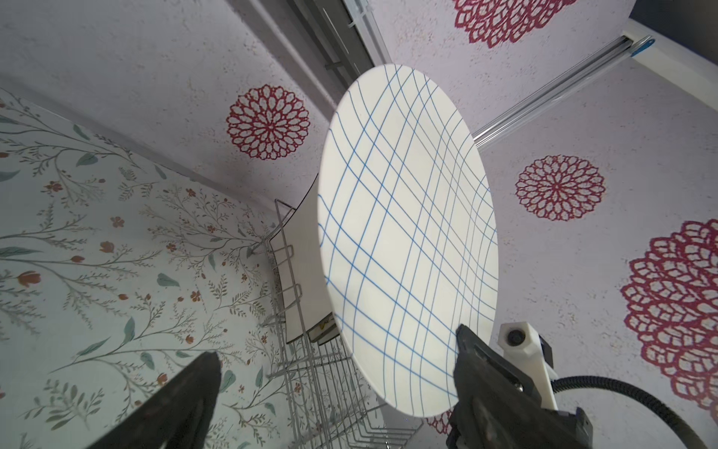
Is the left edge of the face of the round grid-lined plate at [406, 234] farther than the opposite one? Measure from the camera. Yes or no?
no
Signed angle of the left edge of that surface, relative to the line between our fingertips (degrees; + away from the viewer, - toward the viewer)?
-39
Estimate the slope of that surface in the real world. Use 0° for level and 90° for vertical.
35 deg
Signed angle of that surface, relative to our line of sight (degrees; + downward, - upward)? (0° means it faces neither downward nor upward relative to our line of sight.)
-7
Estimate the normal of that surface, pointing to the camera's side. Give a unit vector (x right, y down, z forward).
(0.70, -0.09, -0.70)
